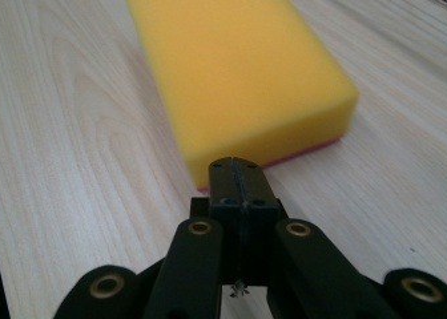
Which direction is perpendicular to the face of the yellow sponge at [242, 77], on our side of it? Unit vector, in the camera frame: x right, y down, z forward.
(-0.09, -0.40, -0.91)
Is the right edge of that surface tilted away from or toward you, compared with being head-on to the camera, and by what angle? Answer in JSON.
{"direction": "toward", "degrees": 3}
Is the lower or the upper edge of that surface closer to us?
lower
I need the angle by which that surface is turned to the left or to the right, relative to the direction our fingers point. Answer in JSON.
{"direction": "left", "degrees": 13}
